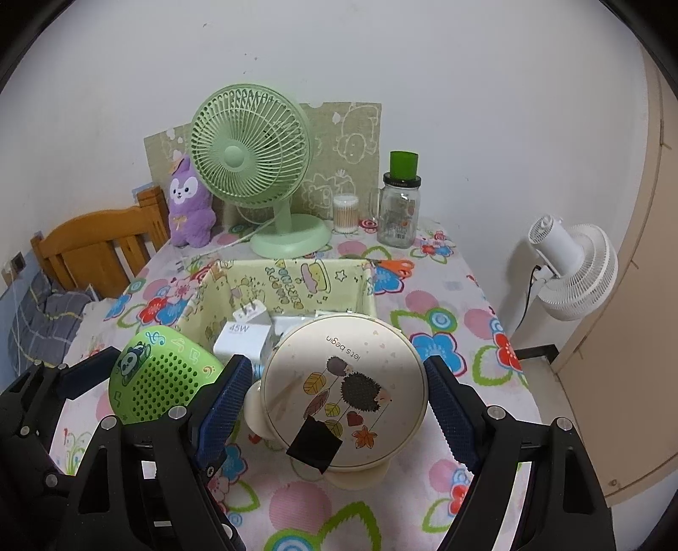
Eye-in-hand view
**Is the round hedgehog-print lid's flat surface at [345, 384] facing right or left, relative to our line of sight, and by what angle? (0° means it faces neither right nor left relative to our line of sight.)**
Right by 1 deg.

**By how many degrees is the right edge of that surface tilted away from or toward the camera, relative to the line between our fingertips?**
0 deg.

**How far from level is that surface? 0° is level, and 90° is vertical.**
15 deg.

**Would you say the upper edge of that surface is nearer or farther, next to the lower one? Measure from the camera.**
Farther.

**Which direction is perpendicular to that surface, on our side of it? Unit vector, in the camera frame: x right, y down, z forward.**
x=0.00, y=-0.62, z=-0.78

